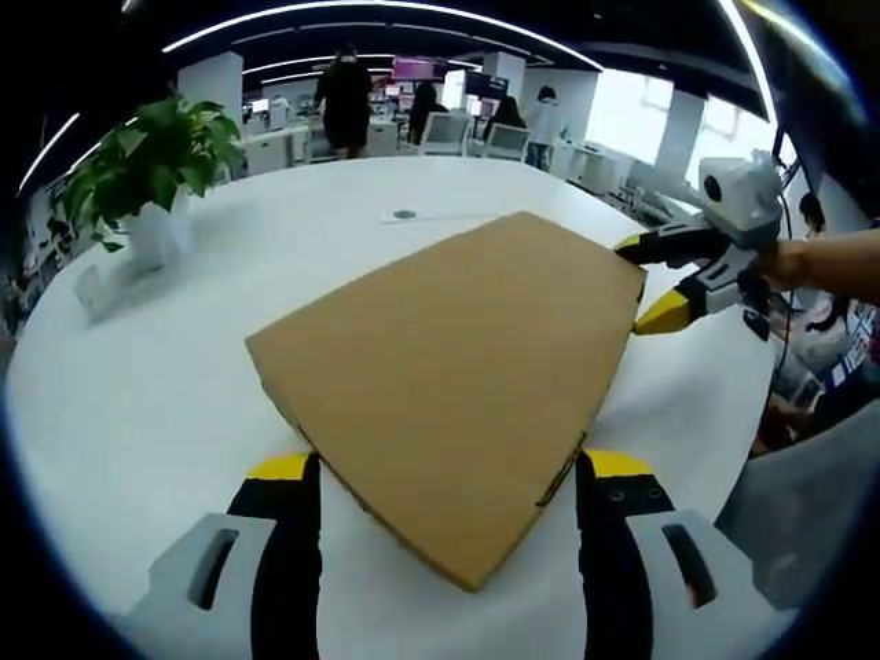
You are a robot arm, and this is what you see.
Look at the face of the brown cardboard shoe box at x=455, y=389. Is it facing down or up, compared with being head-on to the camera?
Up
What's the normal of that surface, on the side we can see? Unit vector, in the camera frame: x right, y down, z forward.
(0.08, -0.71, -0.70)
